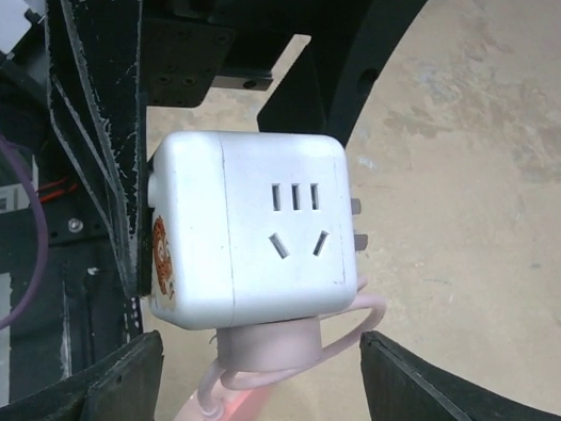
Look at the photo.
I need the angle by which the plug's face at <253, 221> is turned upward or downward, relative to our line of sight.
up by 8 degrees
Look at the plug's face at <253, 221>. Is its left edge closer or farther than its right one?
closer
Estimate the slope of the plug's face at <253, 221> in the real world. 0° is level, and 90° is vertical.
29 degrees
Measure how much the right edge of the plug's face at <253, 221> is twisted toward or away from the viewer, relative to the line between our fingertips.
away by 21 degrees
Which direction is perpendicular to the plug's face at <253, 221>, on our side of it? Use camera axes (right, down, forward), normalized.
x=0.39, y=-0.15, z=-0.91
